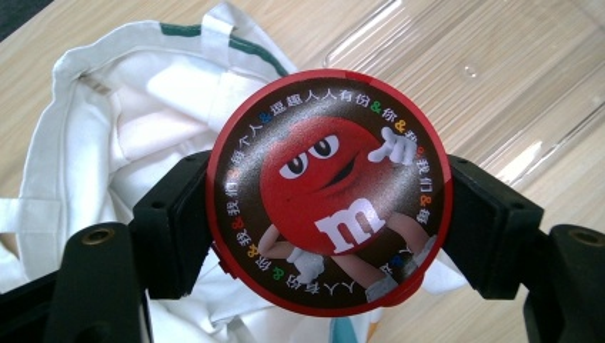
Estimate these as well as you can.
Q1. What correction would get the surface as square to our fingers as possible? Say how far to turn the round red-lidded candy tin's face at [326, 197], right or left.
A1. Turn it 1 degree right.

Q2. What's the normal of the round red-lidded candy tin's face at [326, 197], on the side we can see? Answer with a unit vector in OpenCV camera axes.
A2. (-0.01, 0.00, -1.00)

